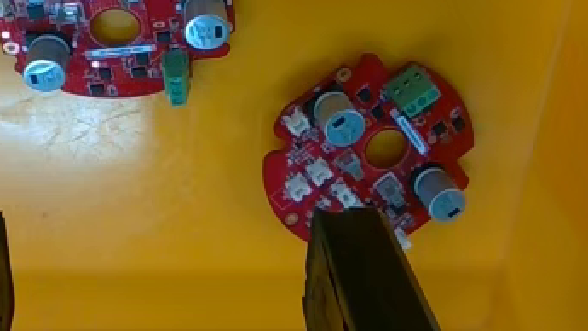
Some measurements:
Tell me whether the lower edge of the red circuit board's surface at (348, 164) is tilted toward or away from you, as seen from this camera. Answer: Away from me
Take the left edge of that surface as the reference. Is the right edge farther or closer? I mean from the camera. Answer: Farther
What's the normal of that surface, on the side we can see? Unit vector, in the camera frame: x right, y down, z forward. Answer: x=0.31, y=0.58, z=-0.75
